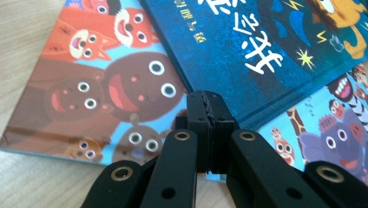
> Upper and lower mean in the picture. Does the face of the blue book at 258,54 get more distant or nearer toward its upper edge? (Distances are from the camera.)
More distant
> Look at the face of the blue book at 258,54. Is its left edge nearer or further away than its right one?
Nearer
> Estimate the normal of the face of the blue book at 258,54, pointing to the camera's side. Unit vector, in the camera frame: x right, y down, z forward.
x=0.26, y=-0.28, z=-0.92
